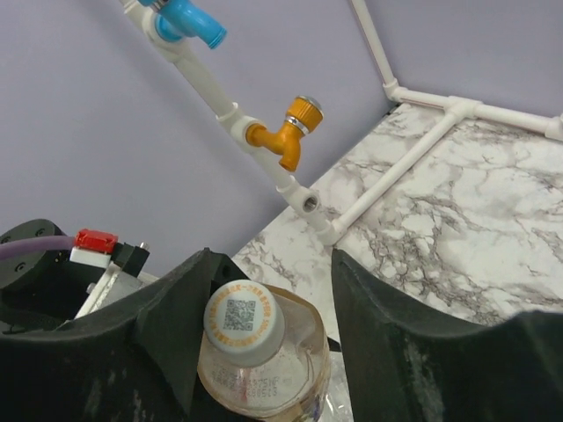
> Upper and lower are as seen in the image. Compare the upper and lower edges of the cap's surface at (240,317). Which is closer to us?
The lower edge.
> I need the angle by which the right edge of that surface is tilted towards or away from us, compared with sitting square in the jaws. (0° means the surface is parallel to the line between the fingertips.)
Towards us by 1°.
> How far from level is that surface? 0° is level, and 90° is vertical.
30°.
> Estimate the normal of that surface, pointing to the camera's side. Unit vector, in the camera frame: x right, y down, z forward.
x=-0.04, y=-0.49, z=-0.87
